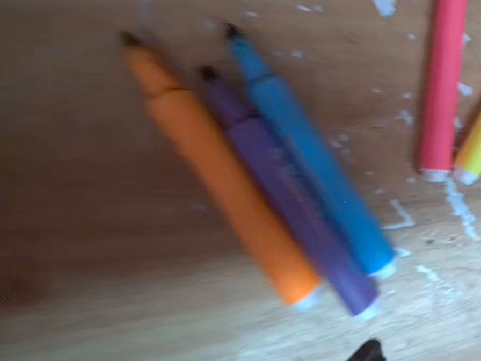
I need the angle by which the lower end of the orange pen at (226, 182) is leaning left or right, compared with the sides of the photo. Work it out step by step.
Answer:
Ends: lower (309, 302); upper (123, 33)
Result: 35 deg right
